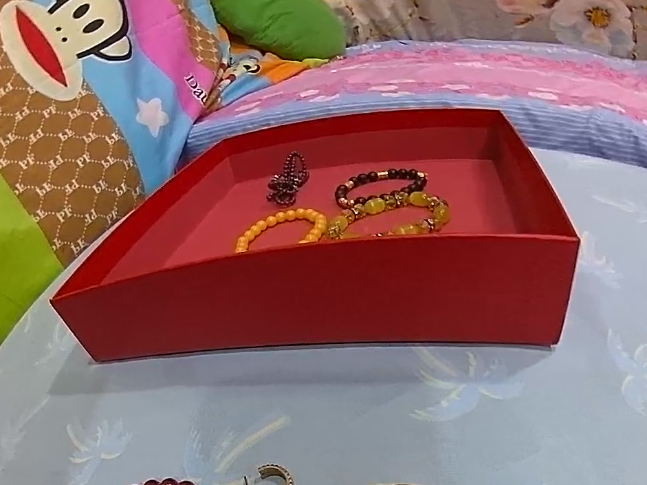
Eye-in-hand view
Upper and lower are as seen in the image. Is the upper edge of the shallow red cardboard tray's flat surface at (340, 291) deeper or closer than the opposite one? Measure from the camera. Closer.
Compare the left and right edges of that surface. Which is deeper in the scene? The left edge.
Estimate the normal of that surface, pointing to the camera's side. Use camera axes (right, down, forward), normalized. [-0.19, 0.53, -0.83]
